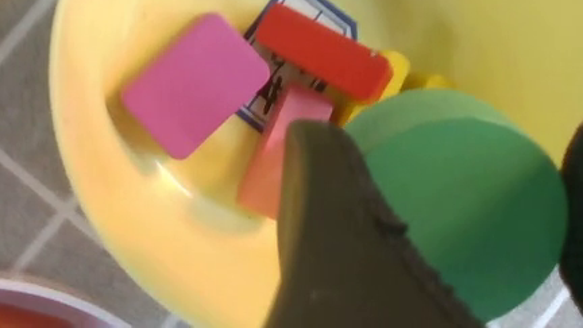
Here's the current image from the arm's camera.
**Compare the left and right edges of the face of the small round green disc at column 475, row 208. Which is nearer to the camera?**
Left.

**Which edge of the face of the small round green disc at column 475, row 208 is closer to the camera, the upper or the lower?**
Upper.

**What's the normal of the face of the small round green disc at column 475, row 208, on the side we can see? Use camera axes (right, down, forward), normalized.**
(0.14, 0.42, -0.90)

